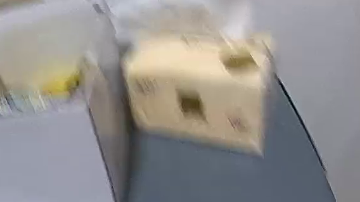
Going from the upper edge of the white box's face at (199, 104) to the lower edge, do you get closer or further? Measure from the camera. further
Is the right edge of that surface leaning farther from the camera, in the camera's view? no
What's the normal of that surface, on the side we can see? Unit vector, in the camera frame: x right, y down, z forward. (-0.34, 0.55, -0.76)
